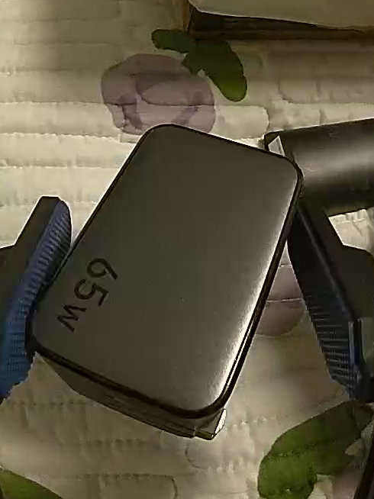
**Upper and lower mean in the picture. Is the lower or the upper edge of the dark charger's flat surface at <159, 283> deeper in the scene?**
Upper

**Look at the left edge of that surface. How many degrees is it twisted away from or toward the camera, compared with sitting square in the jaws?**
Away by 1°

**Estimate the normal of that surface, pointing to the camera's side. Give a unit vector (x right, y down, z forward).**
x=0.01, y=-0.42, z=-0.91

